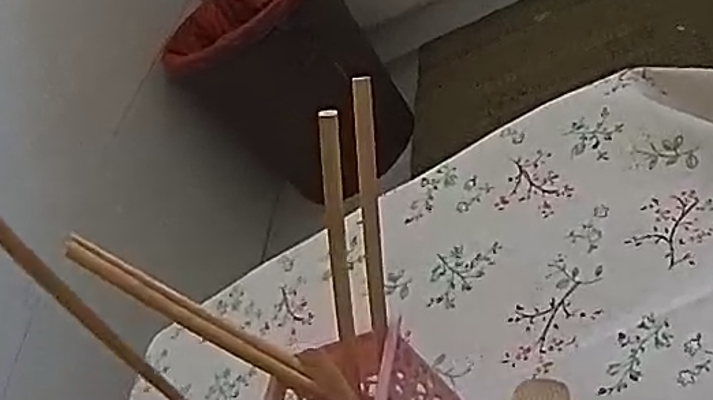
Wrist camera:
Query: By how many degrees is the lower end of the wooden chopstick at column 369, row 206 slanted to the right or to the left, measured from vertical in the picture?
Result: to the right by 4°
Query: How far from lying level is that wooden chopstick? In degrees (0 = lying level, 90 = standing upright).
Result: 53°
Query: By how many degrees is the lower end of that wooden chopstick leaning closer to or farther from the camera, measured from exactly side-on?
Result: farther from the camera by 15°
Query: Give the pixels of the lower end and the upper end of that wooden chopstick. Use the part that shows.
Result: column 380, row 336 and column 361, row 76
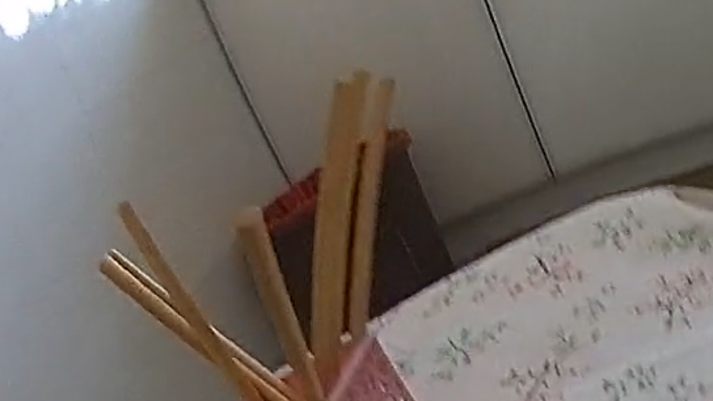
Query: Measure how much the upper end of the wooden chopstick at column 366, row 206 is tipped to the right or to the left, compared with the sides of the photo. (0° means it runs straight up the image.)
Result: to the right by 6°
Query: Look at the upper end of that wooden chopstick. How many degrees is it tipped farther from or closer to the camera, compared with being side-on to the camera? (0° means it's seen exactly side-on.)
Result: farther from the camera by 4°
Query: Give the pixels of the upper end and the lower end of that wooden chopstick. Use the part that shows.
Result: column 385, row 77 and column 357, row 336
